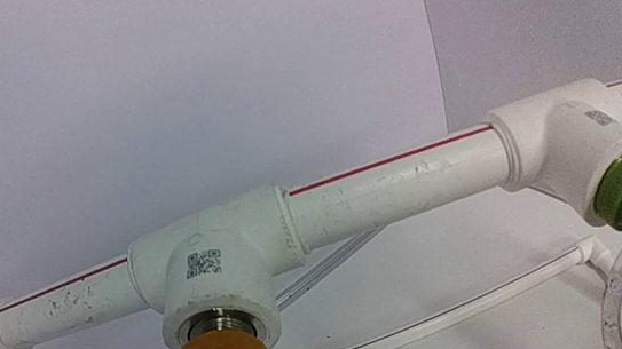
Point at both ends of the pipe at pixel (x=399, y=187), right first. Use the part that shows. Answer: (x=504, y=150) and (x=294, y=223)
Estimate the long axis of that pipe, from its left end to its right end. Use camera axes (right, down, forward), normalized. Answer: [0.94, -0.34, 0.02]
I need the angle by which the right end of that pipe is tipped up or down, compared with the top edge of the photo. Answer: 19° up.
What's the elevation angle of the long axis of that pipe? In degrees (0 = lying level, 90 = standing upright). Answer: 1°.
